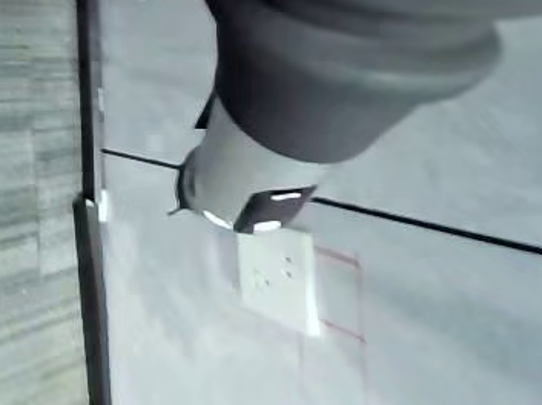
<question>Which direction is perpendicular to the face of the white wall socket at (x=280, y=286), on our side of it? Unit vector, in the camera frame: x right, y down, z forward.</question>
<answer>[-0.67, 0.23, -0.71]</answer>
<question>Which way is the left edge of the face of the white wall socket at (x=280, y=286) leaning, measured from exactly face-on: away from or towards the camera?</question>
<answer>away</answer>
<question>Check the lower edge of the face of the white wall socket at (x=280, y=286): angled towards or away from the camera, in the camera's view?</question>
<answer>away</answer>
